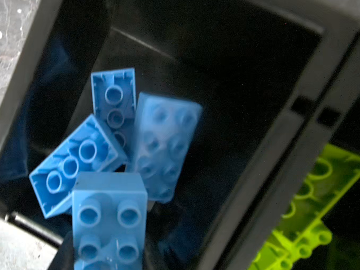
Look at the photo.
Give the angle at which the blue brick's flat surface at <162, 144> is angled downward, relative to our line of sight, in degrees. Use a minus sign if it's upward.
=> 13
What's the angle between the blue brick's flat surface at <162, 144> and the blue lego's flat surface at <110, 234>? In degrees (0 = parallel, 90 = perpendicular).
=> 4°
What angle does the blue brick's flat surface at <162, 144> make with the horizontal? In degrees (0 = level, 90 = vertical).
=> 8°
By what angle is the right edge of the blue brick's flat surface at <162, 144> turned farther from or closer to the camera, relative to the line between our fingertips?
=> 3° closer to the camera
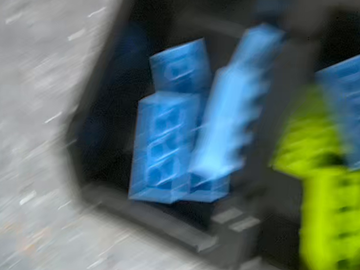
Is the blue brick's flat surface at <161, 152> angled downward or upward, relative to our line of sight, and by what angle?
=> 6° upward
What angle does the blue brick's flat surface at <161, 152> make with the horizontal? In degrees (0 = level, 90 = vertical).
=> 2°
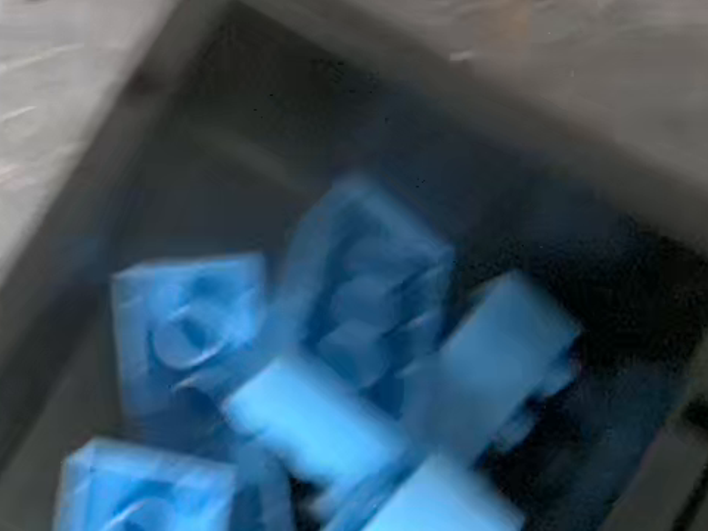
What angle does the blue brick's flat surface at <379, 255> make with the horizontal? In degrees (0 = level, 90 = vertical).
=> 22°
